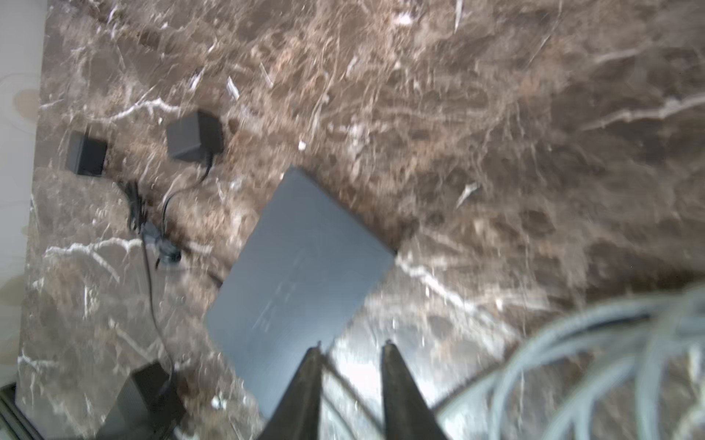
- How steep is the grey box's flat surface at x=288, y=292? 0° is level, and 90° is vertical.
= 0°
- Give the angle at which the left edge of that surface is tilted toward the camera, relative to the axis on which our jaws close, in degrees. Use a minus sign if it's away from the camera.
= -24
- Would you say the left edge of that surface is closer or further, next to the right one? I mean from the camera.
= Further
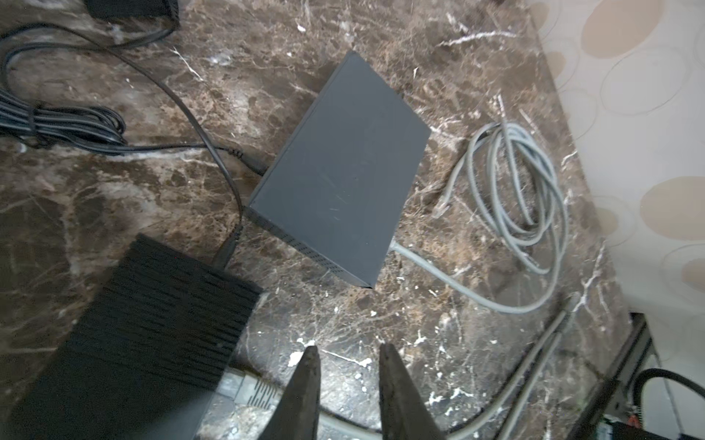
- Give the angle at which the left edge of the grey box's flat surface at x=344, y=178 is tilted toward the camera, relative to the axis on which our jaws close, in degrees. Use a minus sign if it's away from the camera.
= 28
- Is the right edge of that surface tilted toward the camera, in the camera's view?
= No
